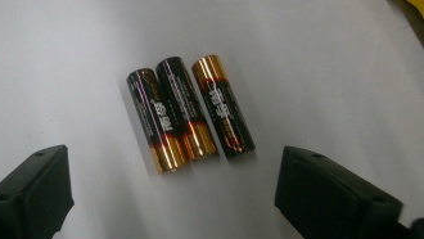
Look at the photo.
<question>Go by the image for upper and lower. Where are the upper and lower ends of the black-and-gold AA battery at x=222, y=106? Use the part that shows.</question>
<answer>x=204, y=57 and x=240, y=153</answer>
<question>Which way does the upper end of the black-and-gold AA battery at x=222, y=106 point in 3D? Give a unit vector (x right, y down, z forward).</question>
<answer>[-0.34, -0.92, 0.21]</answer>
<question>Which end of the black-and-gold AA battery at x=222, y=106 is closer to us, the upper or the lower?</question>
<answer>the lower end</answer>
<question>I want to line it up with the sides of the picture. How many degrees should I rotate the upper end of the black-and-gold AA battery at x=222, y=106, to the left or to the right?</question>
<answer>turn it 21° to the right</answer>
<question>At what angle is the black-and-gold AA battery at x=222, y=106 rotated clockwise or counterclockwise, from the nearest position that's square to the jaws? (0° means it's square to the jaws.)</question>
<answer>20° counterclockwise</answer>
